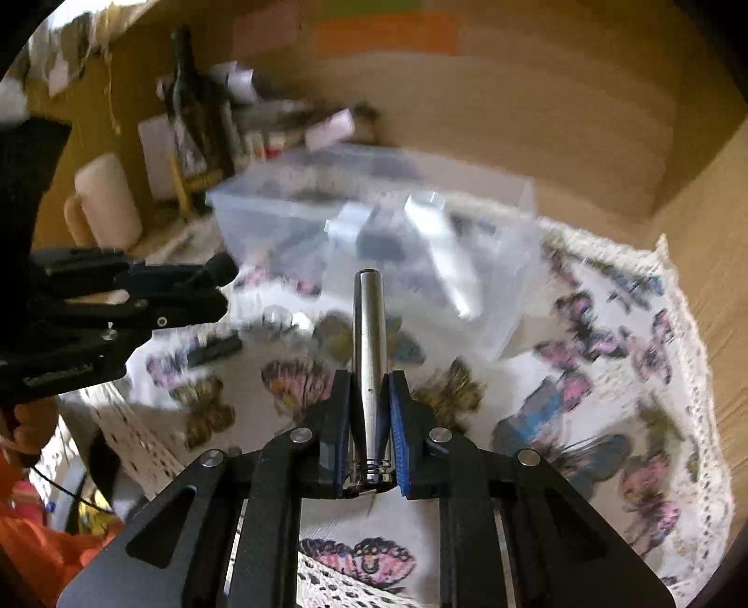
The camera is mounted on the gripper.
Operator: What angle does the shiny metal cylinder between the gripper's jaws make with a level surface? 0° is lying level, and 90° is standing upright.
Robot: 4 degrees
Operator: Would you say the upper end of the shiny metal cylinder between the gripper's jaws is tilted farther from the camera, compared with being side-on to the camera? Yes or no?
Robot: Yes
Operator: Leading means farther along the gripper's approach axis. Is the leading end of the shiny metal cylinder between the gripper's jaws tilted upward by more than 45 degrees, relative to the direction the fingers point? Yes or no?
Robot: No
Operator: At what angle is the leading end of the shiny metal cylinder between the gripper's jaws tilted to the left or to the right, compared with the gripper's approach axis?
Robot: 0 degrees
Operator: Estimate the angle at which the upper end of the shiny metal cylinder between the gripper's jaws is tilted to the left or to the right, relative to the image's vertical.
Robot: Left by 1 degree
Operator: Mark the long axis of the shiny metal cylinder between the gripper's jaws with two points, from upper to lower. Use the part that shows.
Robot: [369, 269] and [371, 484]
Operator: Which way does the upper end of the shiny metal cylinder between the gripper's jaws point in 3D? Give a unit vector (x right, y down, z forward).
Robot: [-0.02, -0.76, 0.65]
